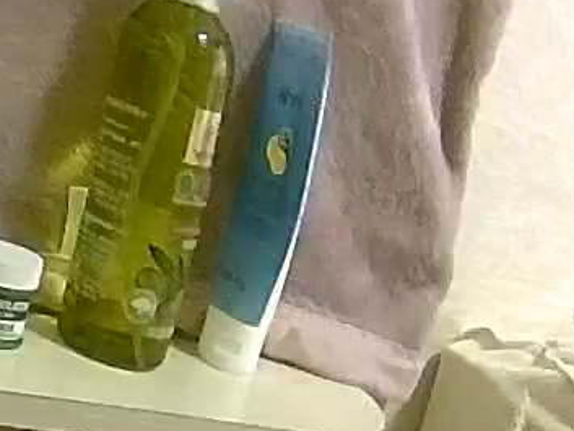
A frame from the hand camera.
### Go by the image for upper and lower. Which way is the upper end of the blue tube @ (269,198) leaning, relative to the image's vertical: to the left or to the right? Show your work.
Ends: upper (304,26); lower (223,369)
Result: to the right

